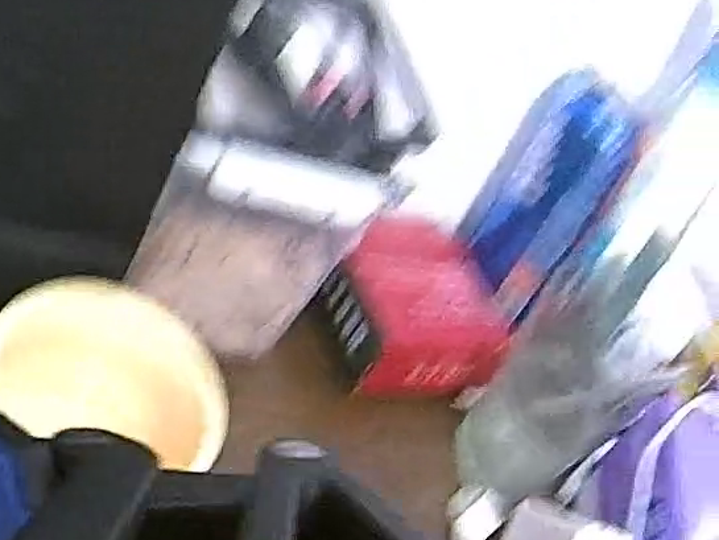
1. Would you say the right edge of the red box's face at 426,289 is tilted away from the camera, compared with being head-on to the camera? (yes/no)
yes
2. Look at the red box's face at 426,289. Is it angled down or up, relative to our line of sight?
up
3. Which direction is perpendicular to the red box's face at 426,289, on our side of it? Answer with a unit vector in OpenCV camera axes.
(0.48, -0.70, -0.53)
